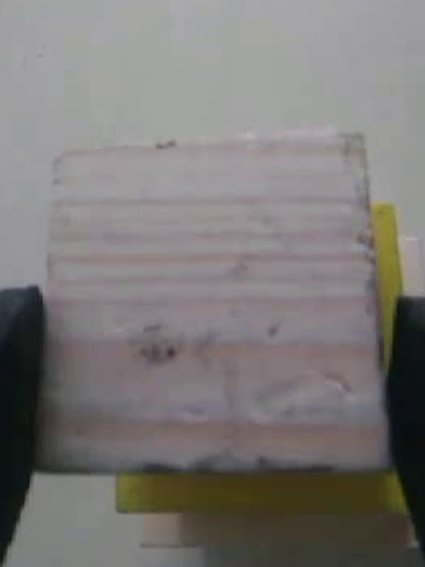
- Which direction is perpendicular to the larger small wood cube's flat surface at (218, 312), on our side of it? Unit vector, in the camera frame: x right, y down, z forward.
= (-0.18, -0.17, -0.97)
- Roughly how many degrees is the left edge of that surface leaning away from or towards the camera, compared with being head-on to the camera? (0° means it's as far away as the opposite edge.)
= away by 10°
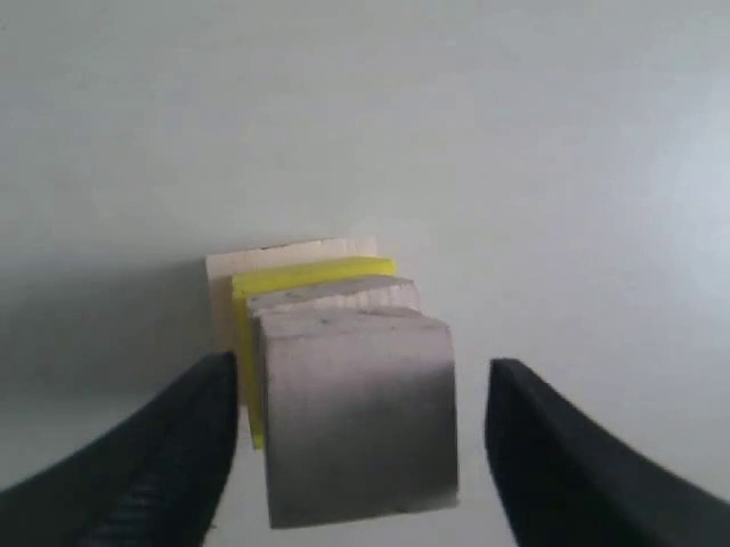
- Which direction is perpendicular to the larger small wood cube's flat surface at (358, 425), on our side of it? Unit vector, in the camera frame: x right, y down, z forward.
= (0.18, 0.02, -0.98)
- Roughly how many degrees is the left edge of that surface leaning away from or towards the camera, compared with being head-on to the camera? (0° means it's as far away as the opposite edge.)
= towards by 10°
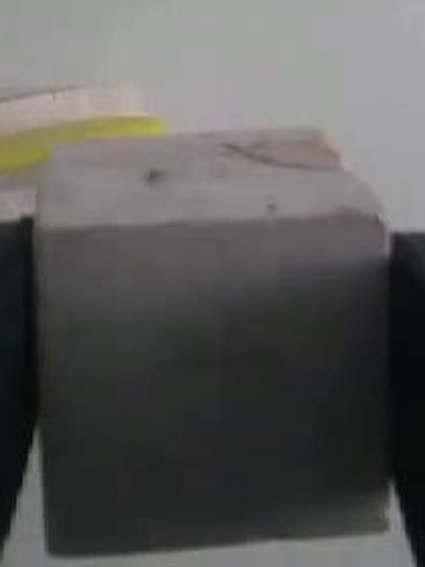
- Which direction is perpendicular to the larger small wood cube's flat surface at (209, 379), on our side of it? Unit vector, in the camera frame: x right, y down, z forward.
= (0.06, 0.36, -0.93)
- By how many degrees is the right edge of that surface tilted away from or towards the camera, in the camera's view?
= away by 4°
